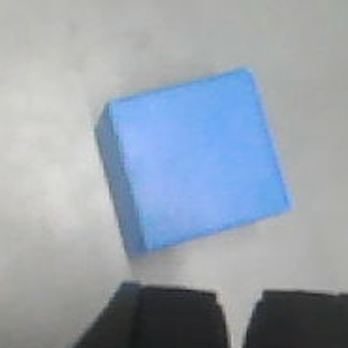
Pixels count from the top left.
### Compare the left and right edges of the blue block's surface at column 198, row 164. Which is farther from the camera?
right

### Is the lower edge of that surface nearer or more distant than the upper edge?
nearer

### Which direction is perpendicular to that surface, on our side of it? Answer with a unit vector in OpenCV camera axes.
(0.22, -0.15, -0.96)

